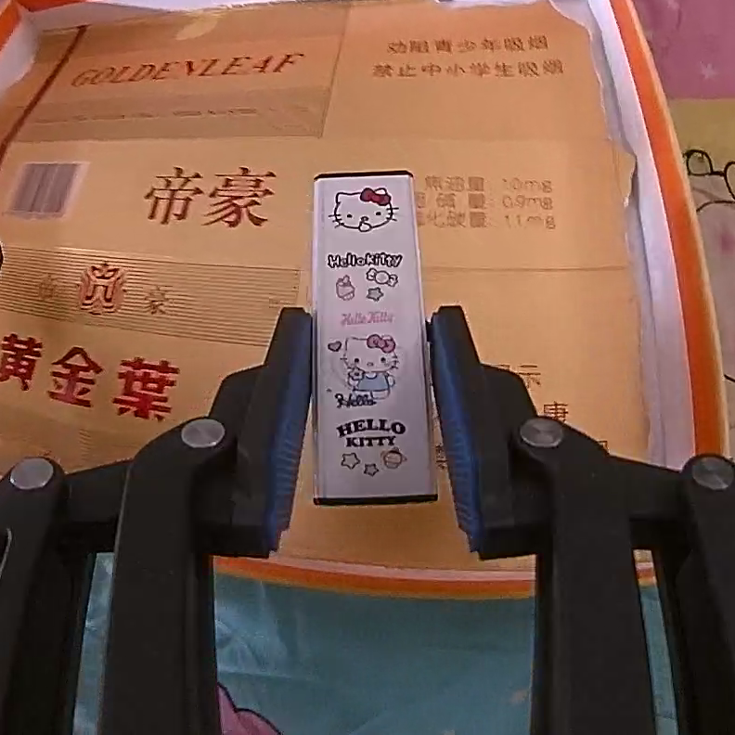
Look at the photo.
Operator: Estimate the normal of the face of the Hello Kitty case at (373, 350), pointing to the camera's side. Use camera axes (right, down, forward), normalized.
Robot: (-0.10, -0.30, -0.95)
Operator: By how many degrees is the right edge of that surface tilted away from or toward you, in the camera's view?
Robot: 6 degrees toward me
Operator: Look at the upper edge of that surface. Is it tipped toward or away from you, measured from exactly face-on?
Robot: away from me
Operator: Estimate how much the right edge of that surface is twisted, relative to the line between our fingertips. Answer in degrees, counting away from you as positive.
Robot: -5
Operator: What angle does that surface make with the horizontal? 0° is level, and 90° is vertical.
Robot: 2 degrees
